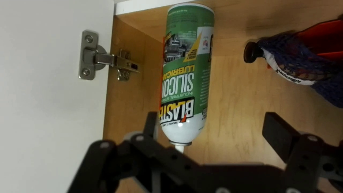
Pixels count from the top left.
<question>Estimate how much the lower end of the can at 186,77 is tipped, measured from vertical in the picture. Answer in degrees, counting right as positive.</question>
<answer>-4</answer>
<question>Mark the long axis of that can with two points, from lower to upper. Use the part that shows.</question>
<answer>182,146 and 191,3</answer>
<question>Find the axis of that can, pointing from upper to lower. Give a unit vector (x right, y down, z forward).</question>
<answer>(-0.06, 1.00, -0.04)</answer>
